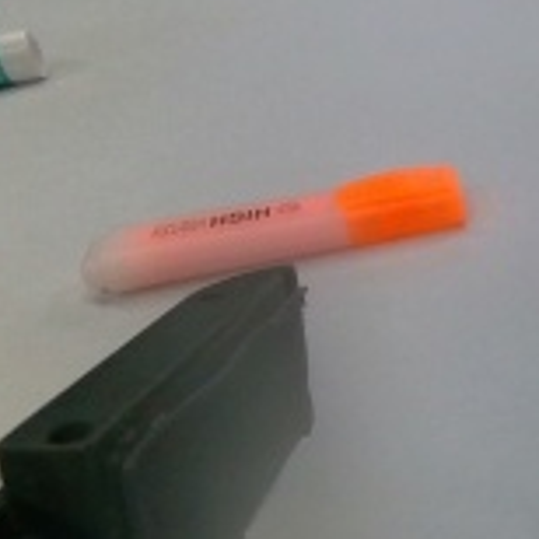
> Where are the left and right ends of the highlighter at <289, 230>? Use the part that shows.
<84, 274> and <465, 193>
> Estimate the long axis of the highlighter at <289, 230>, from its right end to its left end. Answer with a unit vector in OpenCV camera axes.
(-0.96, 0.22, 0.17)
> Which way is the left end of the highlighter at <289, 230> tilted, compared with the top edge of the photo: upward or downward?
down
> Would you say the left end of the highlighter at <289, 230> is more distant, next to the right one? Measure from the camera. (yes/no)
yes
